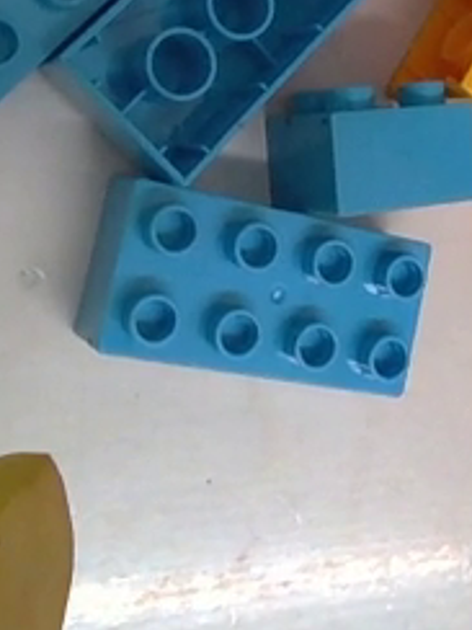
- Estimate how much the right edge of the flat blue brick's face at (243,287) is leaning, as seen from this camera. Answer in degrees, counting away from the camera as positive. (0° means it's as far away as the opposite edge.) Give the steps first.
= Normal (right, down, forward): x=0.36, y=0.16, z=-0.92
Result: 22
